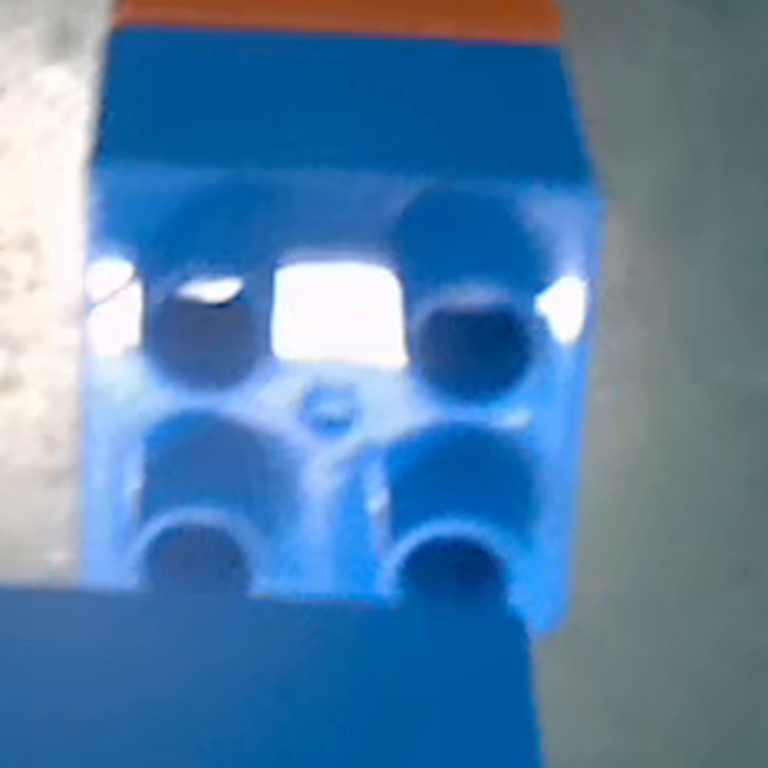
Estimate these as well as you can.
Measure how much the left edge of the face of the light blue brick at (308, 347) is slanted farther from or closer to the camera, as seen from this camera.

0°

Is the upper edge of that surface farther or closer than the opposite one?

Closer

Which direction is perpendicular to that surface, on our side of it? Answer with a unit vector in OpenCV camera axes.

[0.04, 0.44, -0.90]

